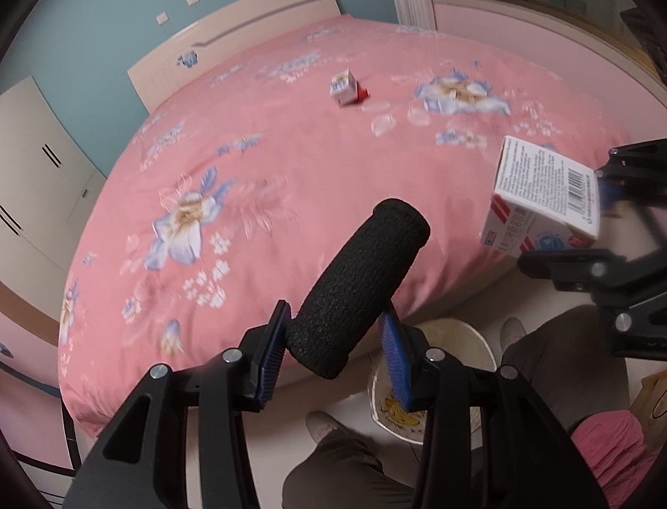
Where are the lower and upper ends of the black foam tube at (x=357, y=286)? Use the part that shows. (x=300, y=363) and (x=411, y=205)
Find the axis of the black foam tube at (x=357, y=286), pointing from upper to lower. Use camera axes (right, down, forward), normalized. x=-0.58, y=0.76, z=-0.28
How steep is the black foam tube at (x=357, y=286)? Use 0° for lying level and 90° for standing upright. 1°
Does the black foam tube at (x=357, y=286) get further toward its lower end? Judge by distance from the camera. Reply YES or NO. NO
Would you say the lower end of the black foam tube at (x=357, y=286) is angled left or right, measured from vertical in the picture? left
